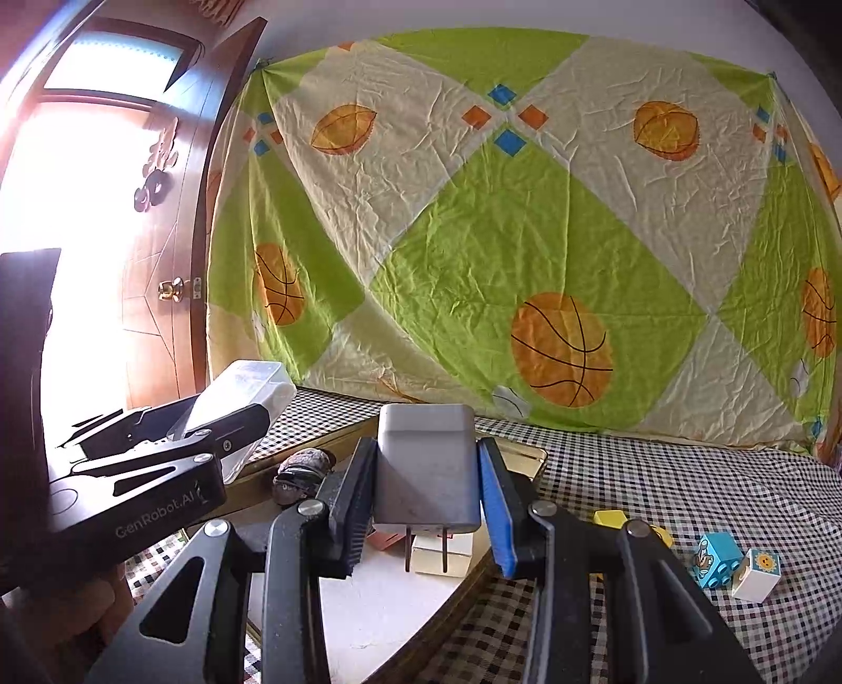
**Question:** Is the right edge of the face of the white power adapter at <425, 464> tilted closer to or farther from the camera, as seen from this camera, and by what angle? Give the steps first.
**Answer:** Normal (right, down, forward): (-0.04, -0.63, -0.78)
Result: 2 deg closer

